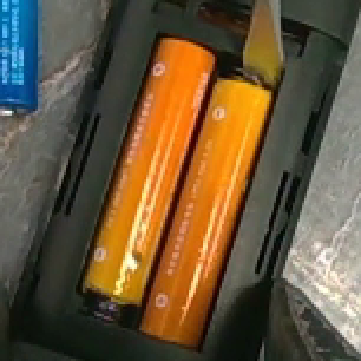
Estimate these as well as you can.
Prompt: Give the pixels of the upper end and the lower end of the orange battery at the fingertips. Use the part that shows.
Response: (246, 80) and (169, 342)

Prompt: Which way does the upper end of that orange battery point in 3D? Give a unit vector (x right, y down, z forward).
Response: [0.28, -0.95, 0.11]

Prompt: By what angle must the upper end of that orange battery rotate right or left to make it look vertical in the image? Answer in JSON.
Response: {"turn": "left", "degrees": 16}

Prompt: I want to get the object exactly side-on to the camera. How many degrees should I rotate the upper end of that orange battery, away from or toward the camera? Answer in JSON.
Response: {"turn": "toward", "degrees": 5}

